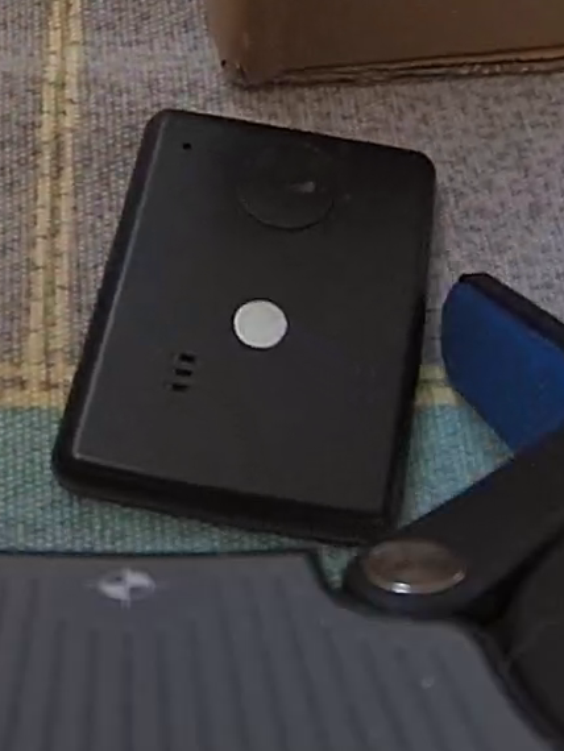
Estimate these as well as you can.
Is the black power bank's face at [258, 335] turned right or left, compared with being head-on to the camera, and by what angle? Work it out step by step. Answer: Normal (right, down, forward): x=0.11, y=-0.34, z=-0.93
Result: Right by 6°.
